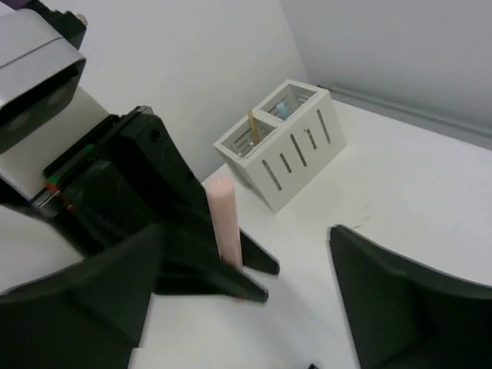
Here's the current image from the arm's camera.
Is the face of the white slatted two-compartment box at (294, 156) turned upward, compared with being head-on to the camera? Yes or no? No
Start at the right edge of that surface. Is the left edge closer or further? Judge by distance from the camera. Closer
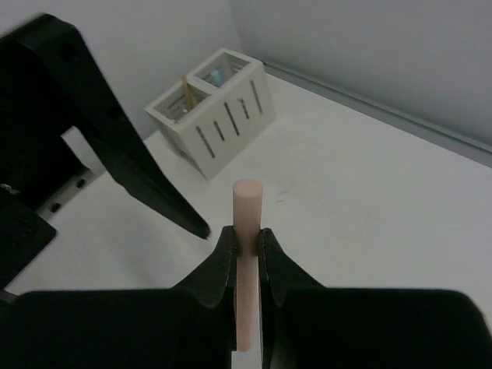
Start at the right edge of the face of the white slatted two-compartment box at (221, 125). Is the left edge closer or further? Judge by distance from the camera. Closer
